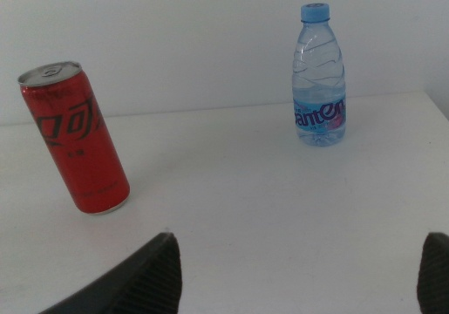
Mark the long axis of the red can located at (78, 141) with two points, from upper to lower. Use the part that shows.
(44, 65) and (109, 211)
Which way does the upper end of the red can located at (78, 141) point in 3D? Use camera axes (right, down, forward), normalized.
x=-0.15, y=-0.80, z=-0.57
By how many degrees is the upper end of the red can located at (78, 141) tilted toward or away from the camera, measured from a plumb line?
Toward by 5 degrees
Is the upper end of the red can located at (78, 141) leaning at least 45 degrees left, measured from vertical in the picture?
Nope
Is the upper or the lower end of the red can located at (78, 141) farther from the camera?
Lower
